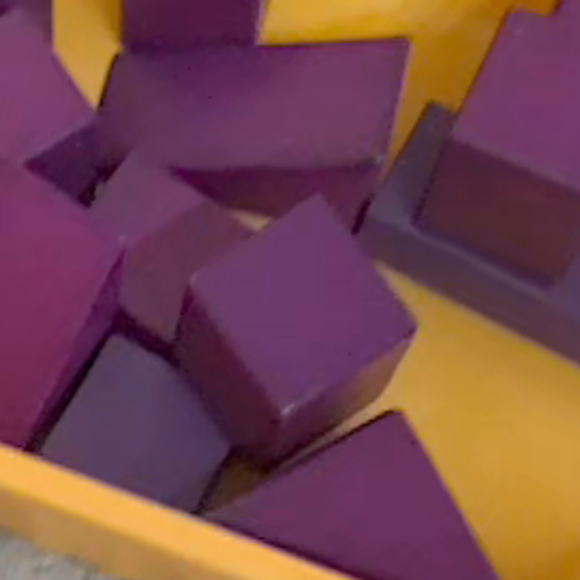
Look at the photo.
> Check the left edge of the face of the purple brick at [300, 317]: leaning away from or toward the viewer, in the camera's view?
toward the viewer
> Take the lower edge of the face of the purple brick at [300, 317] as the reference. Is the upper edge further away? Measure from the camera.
yes
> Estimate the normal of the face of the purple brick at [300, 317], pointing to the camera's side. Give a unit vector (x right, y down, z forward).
x=0.16, y=-0.44, z=-0.88
